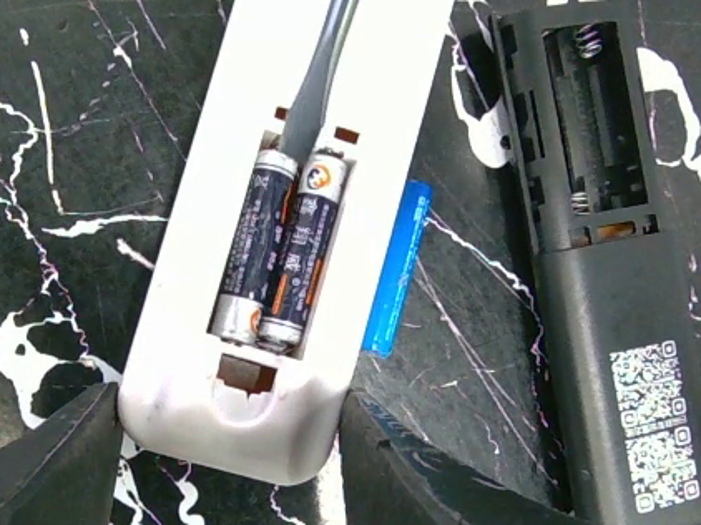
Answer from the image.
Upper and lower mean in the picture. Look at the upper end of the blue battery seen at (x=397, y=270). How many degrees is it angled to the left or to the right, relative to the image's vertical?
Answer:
to the right by 15 degrees
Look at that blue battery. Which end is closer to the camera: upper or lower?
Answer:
the lower end
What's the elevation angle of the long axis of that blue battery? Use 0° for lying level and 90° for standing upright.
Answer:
0 degrees
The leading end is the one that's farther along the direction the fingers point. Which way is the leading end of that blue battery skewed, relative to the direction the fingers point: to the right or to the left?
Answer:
to the right
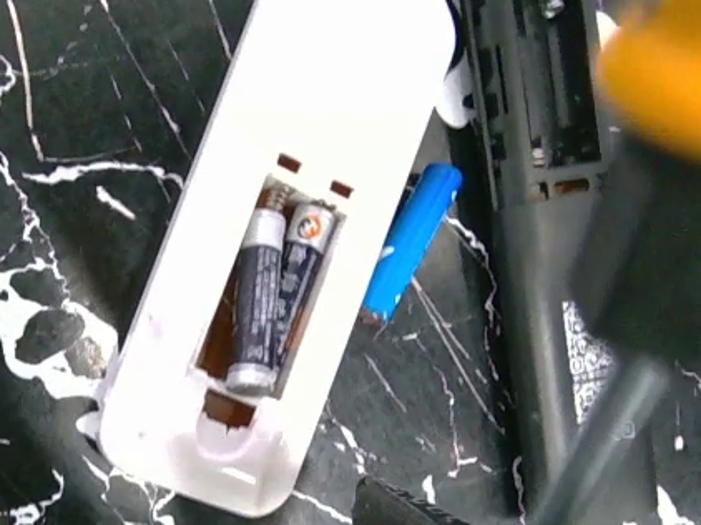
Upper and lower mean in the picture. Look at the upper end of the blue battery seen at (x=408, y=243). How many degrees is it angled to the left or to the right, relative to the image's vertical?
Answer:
to the right by 27 degrees
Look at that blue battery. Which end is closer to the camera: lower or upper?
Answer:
the lower end
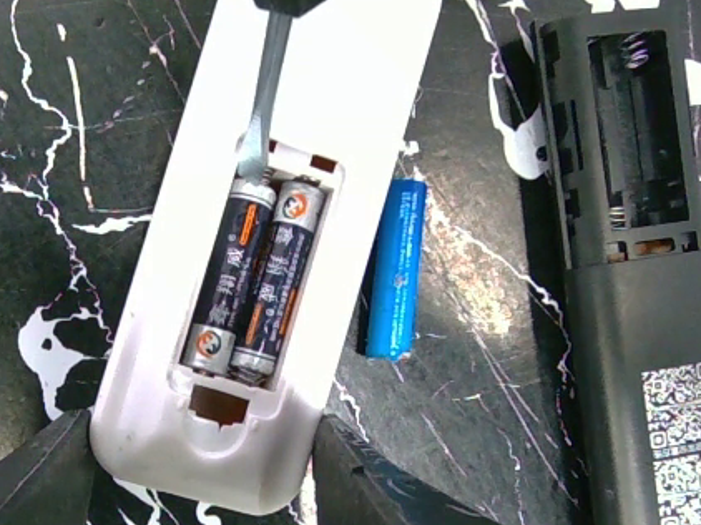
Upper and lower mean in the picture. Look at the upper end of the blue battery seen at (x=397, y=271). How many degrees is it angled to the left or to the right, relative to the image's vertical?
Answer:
to the right by 8 degrees
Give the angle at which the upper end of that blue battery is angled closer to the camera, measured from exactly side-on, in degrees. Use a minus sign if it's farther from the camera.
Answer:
-6
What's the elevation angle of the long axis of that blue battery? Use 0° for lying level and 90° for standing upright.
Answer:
2 degrees
